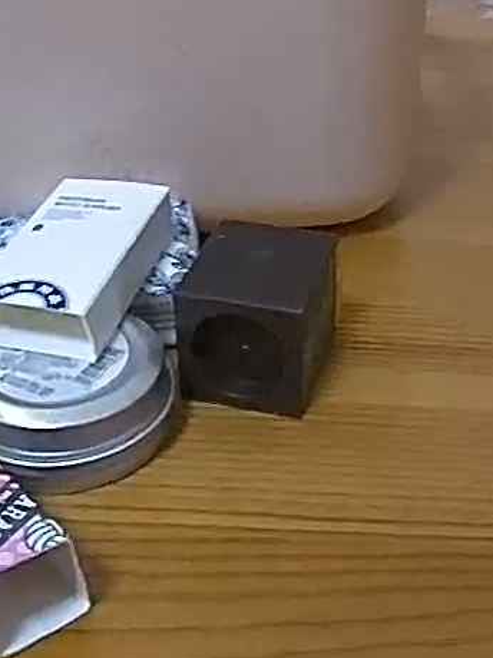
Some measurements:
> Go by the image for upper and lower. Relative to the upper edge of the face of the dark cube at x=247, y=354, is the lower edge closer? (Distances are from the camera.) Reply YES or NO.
NO
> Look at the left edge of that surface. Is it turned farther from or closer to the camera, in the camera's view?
farther
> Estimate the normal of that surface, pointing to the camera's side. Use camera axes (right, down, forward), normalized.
x=-0.25, y=0.52, z=-0.81
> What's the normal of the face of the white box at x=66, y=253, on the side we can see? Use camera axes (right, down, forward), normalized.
x=-0.02, y=-0.80, z=-0.61
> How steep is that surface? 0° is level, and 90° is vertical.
3°
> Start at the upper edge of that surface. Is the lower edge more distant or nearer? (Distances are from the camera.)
nearer
